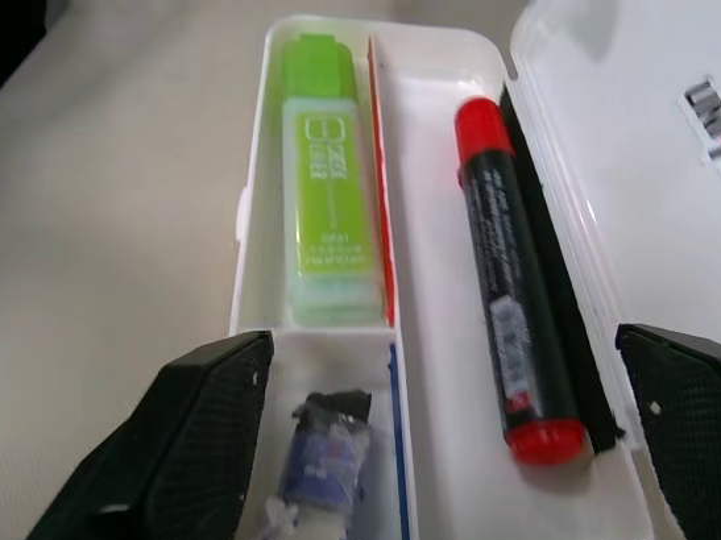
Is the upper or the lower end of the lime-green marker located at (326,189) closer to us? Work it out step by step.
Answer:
Ends: upper (313,34); lower (337,326)
Axis, lower to upper (right, down, forward): x=-0.09, y=-0.80, z=0.59
Result: Lower
